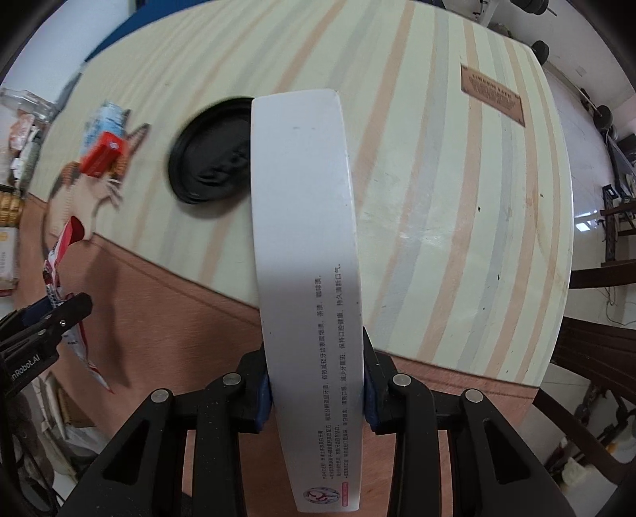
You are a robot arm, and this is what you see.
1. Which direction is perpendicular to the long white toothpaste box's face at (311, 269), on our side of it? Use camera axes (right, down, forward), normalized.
x=-0.03, y=0.02, z=-1.00
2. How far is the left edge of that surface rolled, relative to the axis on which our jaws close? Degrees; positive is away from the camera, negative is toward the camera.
3
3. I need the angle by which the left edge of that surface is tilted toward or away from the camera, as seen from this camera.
3° away
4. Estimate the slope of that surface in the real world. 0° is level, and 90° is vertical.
6°
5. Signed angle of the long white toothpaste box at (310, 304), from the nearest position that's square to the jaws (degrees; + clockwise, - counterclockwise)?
-5
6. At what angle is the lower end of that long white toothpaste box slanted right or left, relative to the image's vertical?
5° right
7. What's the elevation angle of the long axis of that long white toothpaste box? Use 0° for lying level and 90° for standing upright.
6°
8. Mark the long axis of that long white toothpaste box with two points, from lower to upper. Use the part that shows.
(330, 513) and (294, 90)
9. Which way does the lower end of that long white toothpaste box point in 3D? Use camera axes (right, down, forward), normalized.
x=0.08, y=1.00, z=0.04
